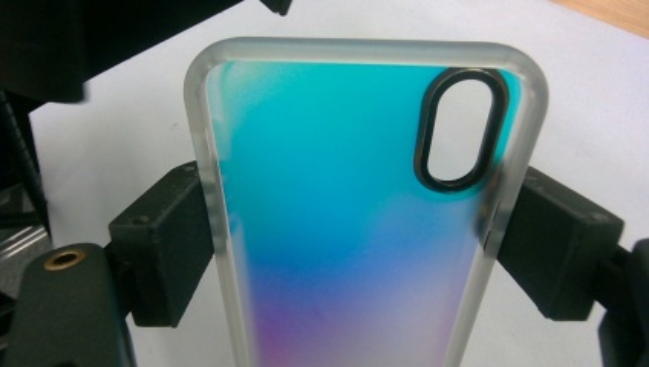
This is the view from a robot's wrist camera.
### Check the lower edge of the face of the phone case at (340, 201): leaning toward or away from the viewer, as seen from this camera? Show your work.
Normal (right, down, forward): (-0.02, 0.49, -0.87)
Result: away from the viewer

